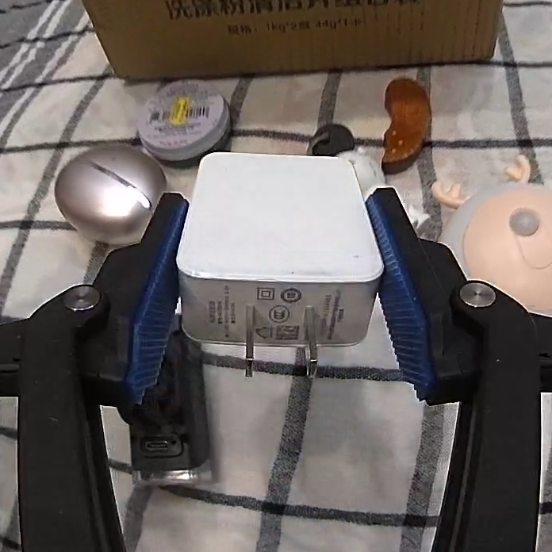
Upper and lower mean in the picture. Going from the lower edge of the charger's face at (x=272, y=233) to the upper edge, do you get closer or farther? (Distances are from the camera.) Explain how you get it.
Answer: Normal (right, down, forward): [0.04, -0.61, -0.79]
Result: Farther.
